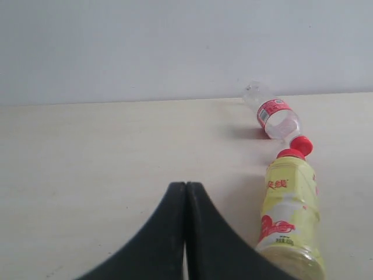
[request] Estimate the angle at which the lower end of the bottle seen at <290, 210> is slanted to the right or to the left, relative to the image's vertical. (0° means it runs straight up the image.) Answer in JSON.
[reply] {"direction": "none", "degrees": 0}
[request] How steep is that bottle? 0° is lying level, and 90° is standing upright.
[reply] 1 degree
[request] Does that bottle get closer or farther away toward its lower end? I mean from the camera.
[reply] closer
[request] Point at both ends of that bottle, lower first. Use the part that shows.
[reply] <290, 278> and <290, 149>
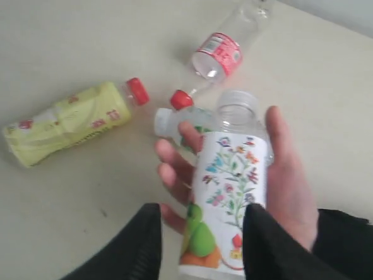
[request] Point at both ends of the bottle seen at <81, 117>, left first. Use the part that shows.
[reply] <10, 151> and <144, 87>
